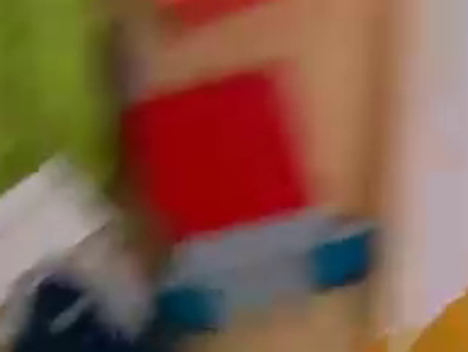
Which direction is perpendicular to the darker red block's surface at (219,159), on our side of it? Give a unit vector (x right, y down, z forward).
x=-0.01, y=0.03, z=-1.00
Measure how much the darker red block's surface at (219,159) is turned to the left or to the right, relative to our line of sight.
2 deg left.
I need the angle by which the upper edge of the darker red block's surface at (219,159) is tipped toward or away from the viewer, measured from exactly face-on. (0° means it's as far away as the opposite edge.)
1 deg toward.
